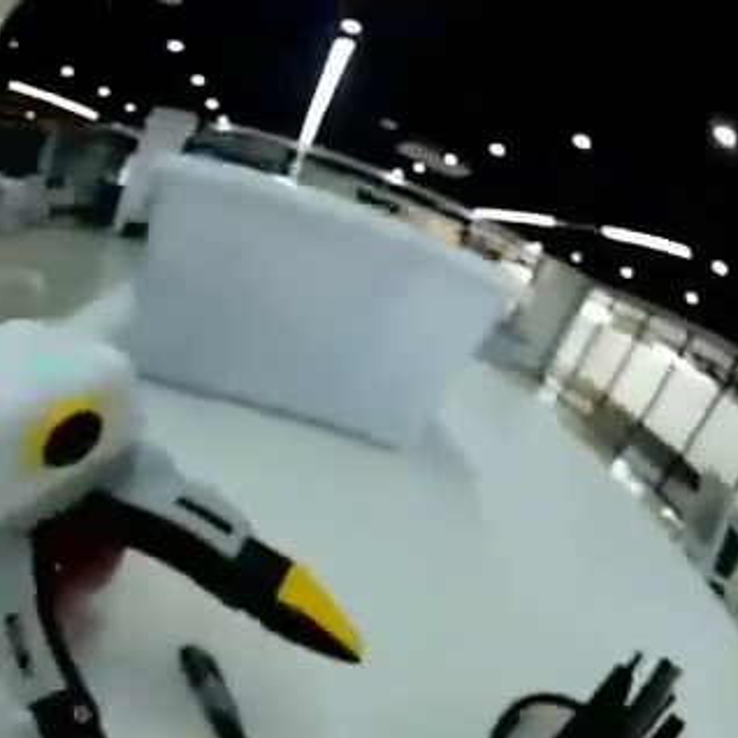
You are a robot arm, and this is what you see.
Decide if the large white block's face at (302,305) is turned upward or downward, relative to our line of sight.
Downward
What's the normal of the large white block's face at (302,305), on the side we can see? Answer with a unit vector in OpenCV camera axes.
x=0.07, y=0.45, z=-0.89
